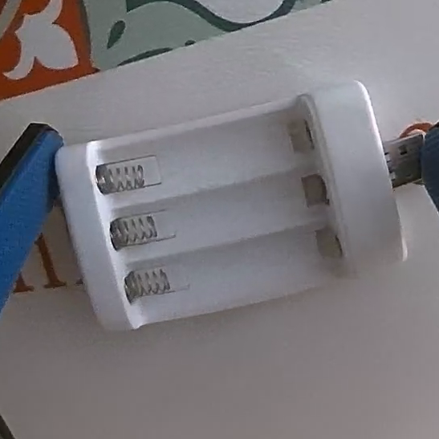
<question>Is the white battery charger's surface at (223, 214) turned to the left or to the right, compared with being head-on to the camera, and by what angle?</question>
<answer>2° left.</answer>
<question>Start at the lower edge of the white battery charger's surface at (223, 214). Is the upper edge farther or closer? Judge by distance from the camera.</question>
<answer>Closer.</answer>
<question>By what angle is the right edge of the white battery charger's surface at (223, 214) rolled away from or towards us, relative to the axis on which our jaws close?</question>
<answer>0°.</answer>
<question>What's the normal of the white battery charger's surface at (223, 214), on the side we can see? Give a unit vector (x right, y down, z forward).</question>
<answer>(-0.04, 0.17, -0.98)</answer>
